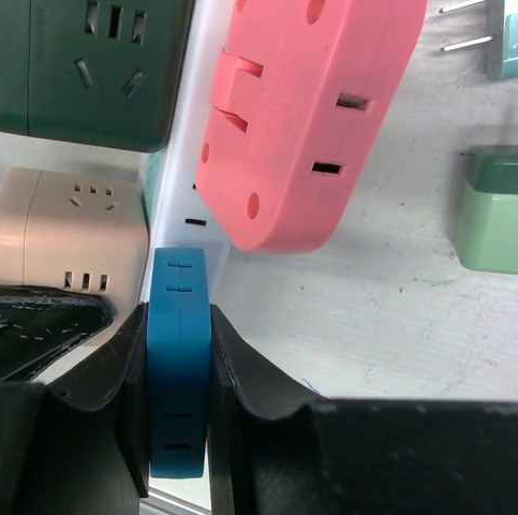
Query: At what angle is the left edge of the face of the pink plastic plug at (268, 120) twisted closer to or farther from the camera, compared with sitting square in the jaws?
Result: farther from the camera by 67°
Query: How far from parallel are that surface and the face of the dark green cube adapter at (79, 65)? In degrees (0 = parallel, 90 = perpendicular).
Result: 72°
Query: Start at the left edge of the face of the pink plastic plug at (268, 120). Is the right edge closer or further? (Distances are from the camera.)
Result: closer
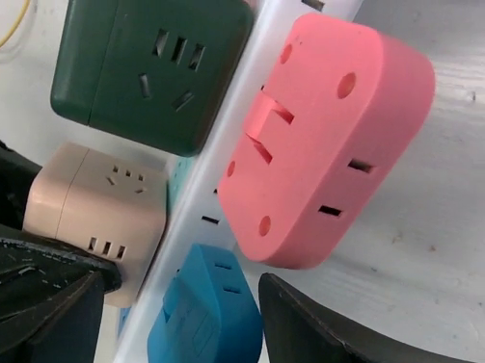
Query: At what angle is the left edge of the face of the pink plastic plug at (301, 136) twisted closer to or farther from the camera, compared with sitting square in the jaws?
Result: farther from the camera by 65°
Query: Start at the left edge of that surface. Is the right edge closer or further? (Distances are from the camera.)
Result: closer
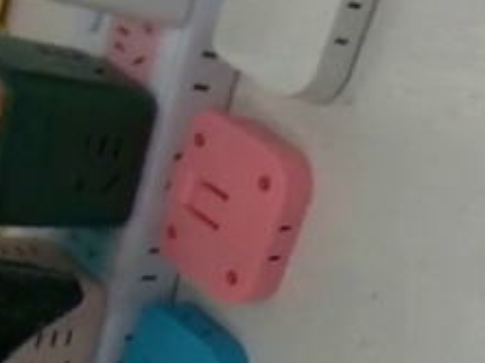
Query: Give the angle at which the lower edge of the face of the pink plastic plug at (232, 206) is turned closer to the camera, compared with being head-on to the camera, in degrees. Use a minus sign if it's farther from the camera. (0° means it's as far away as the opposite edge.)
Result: 0
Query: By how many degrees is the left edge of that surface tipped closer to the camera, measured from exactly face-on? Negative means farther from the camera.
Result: -46
